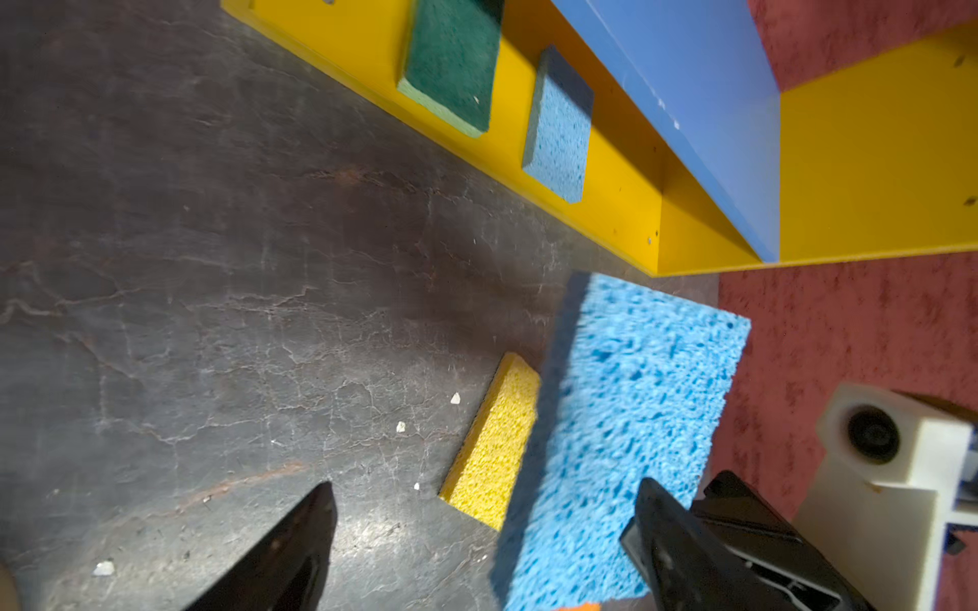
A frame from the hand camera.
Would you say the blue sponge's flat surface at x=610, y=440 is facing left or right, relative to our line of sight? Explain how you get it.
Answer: Normal (right, down, forward): [0.31, 0.20, -0.93]
Result: right
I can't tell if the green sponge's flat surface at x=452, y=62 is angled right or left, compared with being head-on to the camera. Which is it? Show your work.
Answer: Normal (right, down, forward): [0.64, -0.03, -0.77]
Result: right
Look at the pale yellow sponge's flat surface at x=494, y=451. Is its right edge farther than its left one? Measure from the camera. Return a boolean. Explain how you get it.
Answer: Normal (right, down, forward): [0.65, -0.04, -0.76]
Result: true
